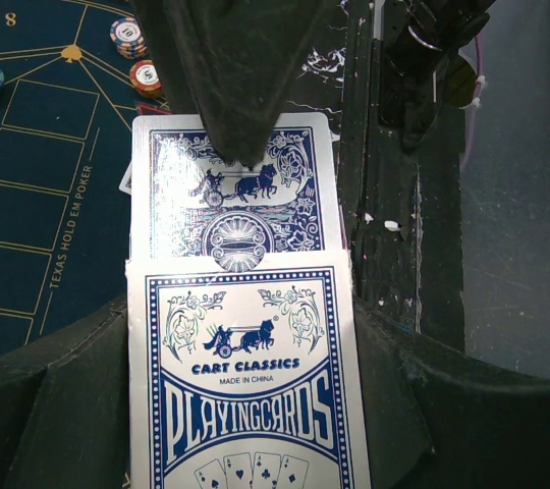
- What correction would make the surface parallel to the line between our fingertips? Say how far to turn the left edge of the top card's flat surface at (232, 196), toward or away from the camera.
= turn it 2 degrees away from the camera
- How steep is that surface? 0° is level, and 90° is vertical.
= 6 degrees
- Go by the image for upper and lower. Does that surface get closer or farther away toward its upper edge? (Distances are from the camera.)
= farther away
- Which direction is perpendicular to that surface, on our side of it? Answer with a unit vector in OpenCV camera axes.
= (0.11, -0.26, -0.96)
